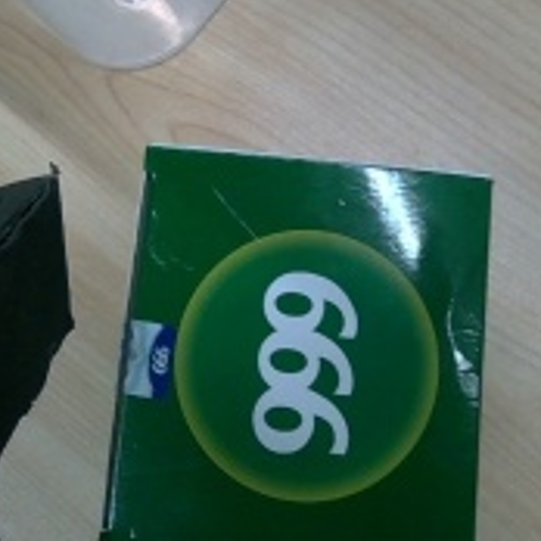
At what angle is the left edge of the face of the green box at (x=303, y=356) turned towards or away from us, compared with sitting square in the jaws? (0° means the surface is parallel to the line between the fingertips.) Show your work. Normal (right, down, forward): [0.01, -0.01, -1.00]
Line between the fingertips: [1.00, 0.00, 0.00]
Result: 1° towards.
